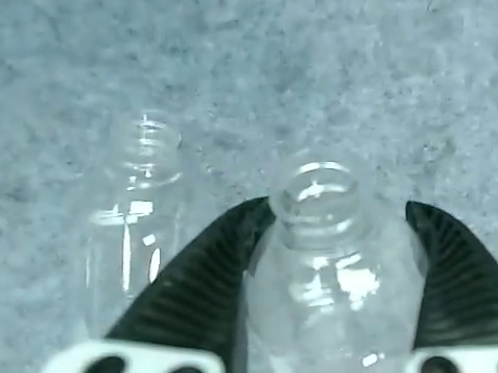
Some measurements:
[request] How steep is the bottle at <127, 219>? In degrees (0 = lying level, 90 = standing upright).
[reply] 0°.
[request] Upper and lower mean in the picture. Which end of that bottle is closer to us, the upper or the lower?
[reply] The upper end.
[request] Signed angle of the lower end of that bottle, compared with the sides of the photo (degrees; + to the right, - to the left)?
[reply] -15
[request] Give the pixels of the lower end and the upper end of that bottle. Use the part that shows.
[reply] <95, 341> and <155, 110>
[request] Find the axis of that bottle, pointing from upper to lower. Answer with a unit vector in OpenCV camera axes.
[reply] (-0.28, 0.80, 0.52)
